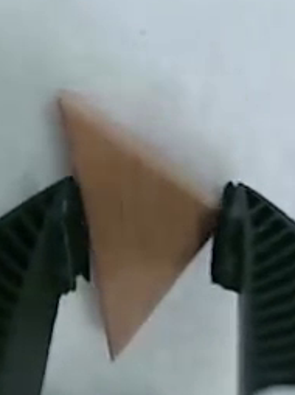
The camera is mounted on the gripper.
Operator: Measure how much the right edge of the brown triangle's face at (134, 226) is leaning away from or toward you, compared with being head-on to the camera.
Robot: 2 degrees toward me
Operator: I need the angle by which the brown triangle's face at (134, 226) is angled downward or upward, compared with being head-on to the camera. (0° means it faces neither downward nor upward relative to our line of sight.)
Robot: 21 degrees downward
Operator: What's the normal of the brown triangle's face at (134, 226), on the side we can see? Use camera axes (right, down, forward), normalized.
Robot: [-0.01, 0.32, -0.95]
